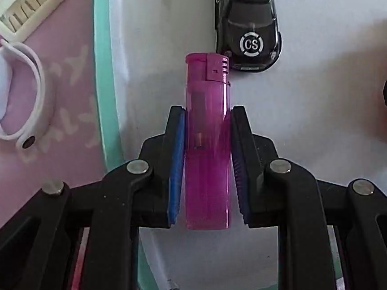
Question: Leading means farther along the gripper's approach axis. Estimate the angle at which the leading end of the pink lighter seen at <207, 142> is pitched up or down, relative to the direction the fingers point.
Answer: Up by 57°

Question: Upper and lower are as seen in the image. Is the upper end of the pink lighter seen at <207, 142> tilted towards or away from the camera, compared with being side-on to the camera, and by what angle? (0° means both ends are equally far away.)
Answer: Towards by 2°

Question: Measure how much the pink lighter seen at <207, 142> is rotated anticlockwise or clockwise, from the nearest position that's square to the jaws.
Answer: Clockwise by 1°

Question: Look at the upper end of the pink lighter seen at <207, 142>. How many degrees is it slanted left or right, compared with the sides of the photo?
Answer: Right by 1°

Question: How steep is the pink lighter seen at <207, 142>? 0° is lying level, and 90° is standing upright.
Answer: 7°

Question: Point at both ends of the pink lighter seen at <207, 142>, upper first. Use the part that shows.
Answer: <208, 53> and <206, 230>

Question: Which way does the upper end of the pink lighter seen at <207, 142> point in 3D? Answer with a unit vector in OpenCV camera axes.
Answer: (0.02, -1.00, -0.05)

